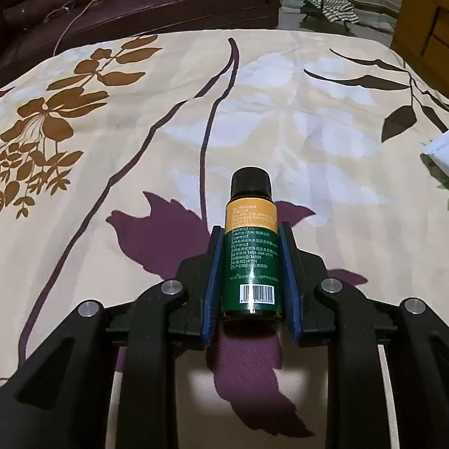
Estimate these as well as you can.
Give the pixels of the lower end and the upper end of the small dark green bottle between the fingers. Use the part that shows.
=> (252, 320) and (250, 167)
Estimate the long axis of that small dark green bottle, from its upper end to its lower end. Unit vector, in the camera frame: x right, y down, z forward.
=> (-0.05, 0.86, -0.52)
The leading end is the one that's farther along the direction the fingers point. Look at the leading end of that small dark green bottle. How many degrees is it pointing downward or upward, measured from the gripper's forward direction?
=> 31 degrees upward
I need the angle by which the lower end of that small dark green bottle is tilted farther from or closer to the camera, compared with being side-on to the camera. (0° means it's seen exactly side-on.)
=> 29 degrees closer to the camera
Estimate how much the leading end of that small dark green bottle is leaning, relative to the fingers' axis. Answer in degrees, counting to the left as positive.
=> 0
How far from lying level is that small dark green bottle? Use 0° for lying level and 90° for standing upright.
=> 3 degrees
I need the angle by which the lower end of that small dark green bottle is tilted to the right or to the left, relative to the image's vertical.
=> 1 degree to the right
